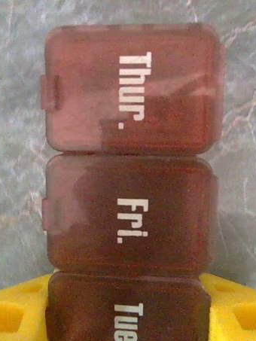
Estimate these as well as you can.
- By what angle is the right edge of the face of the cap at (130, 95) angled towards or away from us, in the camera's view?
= Towards by 5°
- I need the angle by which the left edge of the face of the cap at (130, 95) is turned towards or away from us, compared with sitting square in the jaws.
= Away by 5°
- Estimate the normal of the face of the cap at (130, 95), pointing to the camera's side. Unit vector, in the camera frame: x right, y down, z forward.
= x=-0.09, y=0.09, z=-0.99
